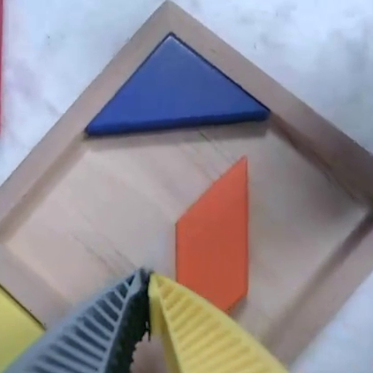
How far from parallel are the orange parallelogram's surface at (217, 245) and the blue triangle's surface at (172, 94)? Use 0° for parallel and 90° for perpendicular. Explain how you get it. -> Normal (right, down, forward): [-0.05, -0.17, -0.98]
Other normal: [-0.05, -0.16, -0.99]
Result: 0 degrees
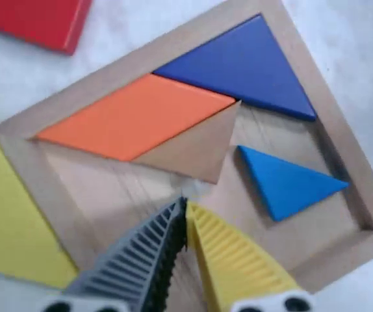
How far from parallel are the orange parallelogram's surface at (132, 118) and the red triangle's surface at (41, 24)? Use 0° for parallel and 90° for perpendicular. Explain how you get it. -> Normal (right, down, forward): [0.02, 0.02, -1.00]
Other normal: [0.01, 0.02, -1.00]
Result: 1 degree
